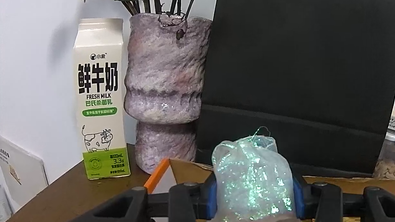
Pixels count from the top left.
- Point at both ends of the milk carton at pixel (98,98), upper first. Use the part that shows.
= (102,18) and (105,179)
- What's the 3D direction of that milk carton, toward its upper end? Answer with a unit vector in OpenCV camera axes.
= (0.07, -0.96, -0.25)
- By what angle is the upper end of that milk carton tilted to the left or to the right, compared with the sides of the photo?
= 1° left
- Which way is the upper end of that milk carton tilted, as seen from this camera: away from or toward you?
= toward
